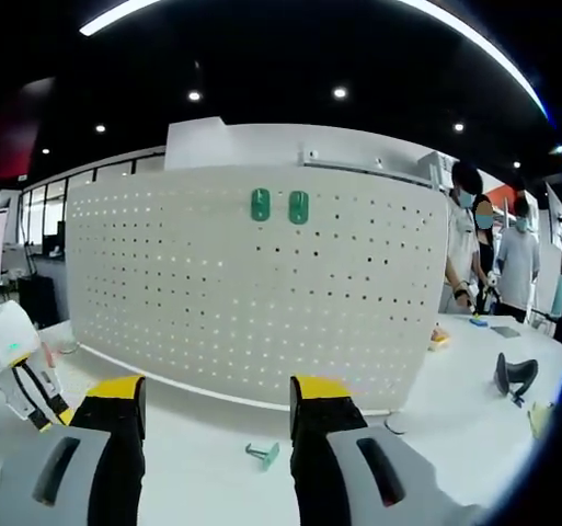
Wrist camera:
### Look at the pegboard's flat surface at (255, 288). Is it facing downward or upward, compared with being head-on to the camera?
Down.

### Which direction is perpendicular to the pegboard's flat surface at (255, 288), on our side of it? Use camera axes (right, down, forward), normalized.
x=-0.05, y=0.09, z=-0.99

